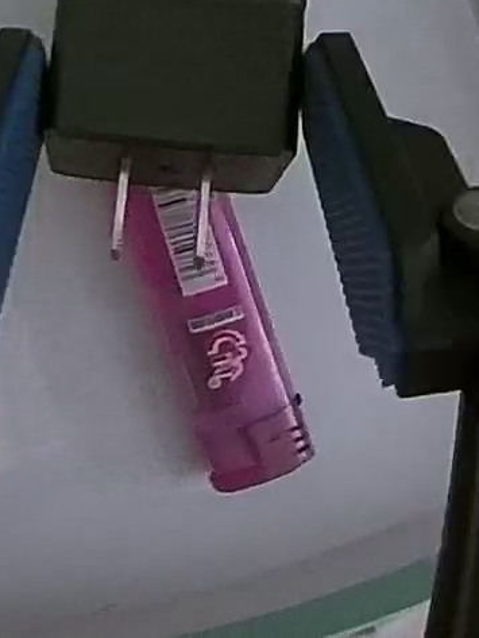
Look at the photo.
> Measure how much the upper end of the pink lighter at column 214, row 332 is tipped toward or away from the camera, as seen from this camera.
2 degrees toward the camera
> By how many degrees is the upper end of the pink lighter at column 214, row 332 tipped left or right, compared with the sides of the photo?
22 degrees left
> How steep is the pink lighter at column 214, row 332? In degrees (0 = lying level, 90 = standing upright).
12 degrees
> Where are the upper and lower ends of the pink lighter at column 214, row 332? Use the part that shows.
column 155, row 182 and column 275, row 478
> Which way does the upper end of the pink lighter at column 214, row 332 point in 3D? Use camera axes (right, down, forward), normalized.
(-0.36, -0.93, -0.04)
